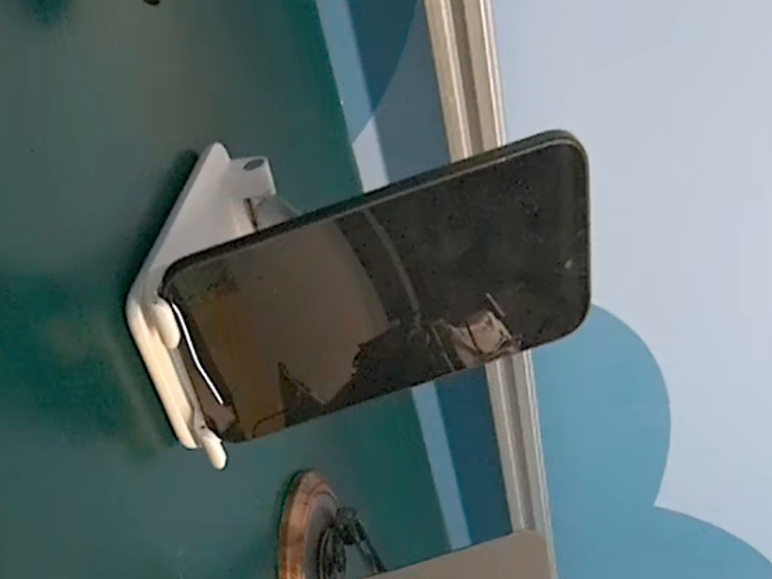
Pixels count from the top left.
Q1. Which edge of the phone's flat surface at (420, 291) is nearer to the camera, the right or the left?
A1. Left.

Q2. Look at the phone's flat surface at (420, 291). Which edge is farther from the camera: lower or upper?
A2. Lower.

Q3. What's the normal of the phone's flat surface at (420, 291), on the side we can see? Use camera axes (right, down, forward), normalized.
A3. (0.23, 0.55, -0.80)

